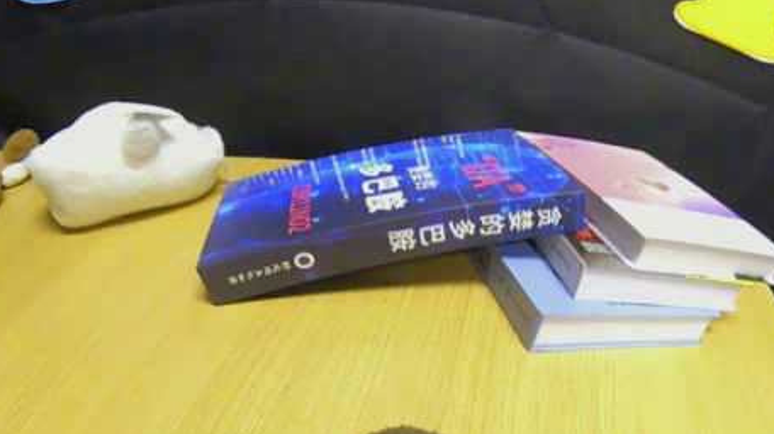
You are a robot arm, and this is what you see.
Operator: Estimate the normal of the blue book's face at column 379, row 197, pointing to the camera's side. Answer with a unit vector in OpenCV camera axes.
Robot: x=-0.18, y=-0.86, z=-0.48
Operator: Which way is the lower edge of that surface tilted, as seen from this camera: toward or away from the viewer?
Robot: Toward.
